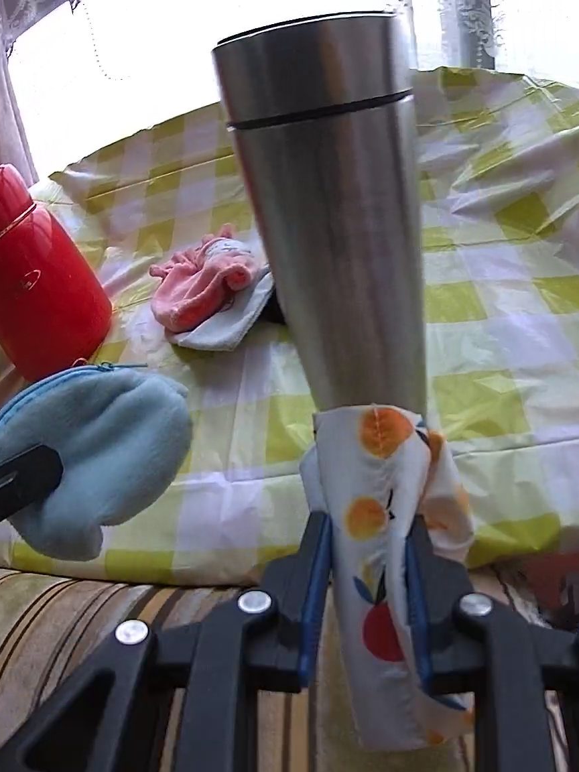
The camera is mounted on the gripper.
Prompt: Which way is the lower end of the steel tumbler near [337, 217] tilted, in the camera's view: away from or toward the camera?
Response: away from the camera

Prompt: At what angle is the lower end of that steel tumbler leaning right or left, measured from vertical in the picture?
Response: 12 degrees right

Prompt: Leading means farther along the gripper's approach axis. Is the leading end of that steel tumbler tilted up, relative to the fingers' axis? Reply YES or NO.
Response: NO

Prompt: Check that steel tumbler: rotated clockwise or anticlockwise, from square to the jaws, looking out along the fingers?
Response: anticlockwise

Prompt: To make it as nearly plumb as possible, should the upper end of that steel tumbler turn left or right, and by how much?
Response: turn it 1 degree right

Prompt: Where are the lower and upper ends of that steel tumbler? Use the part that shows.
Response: [379, 422] and [293, 20]

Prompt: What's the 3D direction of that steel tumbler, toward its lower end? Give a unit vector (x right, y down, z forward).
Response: (0.28, 0.65, 0.70)

